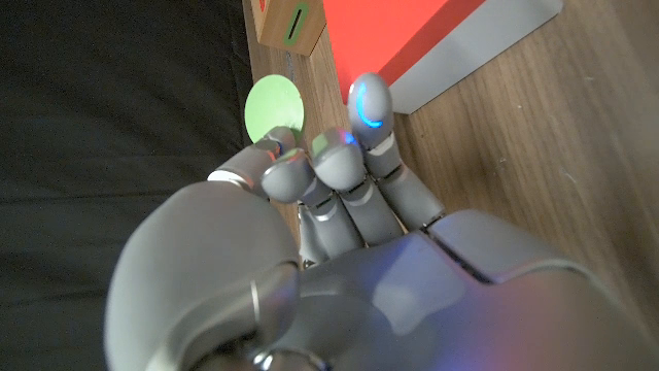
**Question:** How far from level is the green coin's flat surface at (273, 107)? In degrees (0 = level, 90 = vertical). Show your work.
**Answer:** Normal (right, down, forward): (-0.19, 0.01, -0.98)
Up: (-0.85, 0.06, -0.53)
Result: 47°

